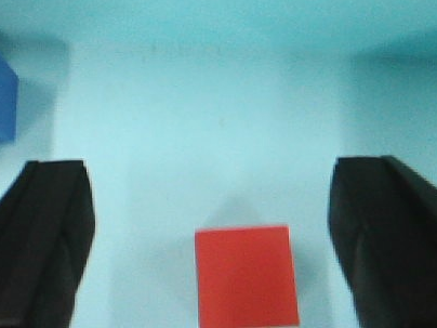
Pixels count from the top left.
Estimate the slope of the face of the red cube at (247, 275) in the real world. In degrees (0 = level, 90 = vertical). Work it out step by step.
Normal (right, down, forward): [0.08, -0.20, -0.98]
Up: [0.06, -0.21, -0.98]
Result: 1 degree
